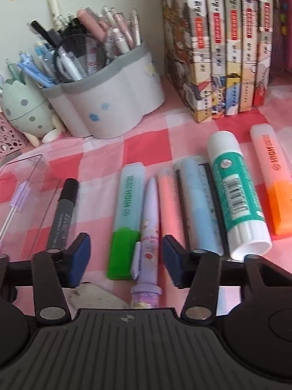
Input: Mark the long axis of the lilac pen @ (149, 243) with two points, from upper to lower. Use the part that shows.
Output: (152, 177) and (145, 308)
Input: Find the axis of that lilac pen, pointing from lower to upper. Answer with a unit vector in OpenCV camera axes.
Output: (0.05, -0.74, 0.67)
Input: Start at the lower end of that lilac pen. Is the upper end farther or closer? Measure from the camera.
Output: Farther
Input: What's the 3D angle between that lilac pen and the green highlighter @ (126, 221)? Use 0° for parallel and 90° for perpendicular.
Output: 4 degrees
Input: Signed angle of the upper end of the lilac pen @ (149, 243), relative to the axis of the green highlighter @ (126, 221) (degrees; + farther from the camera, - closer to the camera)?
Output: 4
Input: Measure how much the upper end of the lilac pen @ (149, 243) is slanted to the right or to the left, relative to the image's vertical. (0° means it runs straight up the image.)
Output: Right by 3 degrees
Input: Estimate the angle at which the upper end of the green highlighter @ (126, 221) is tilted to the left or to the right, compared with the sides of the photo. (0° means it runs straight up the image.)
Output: Right by 8 degrees
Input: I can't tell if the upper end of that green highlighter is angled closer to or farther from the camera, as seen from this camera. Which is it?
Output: Farther
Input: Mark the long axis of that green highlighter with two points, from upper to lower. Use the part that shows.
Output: (135, 162) and (118, 280)
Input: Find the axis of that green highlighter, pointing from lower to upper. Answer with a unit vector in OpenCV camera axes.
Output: (0.08, -0.78, 0.62)
